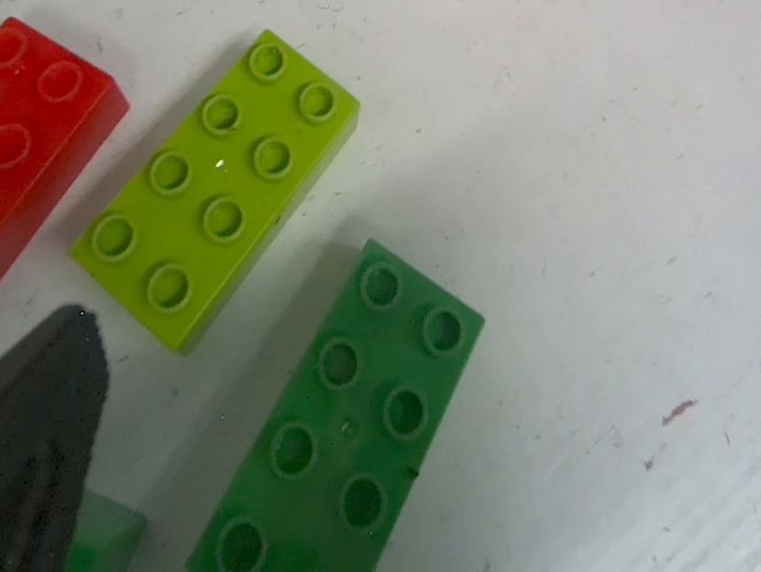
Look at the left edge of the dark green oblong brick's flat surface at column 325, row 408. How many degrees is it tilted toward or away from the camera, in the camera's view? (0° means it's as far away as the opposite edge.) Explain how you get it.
Normal (right, down, forward): (0.08, -0.13, -0.99)
Result: 1° toward
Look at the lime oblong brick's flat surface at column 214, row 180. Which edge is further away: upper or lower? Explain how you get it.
Normal (right, down, forward): (0.07, -0.12, -0.99)
Result: Upper
